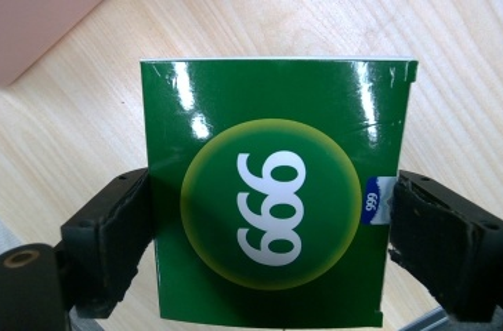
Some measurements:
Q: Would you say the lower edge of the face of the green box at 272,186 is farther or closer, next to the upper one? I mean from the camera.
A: Farther.
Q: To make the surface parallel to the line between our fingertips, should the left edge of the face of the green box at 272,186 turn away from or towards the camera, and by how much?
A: Turn it towards the camera by 5°.
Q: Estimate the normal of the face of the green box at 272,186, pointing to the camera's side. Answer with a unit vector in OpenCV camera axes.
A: [-0.05, 0.23, -0.97]
